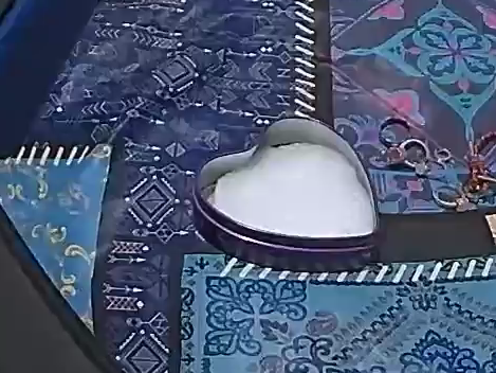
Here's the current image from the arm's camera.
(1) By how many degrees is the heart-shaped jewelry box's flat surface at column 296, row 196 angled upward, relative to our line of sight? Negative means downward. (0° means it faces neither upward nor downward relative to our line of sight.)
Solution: 42
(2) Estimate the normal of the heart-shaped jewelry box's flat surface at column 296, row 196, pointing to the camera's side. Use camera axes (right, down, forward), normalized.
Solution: [-0.01, -0.68, -0.74]
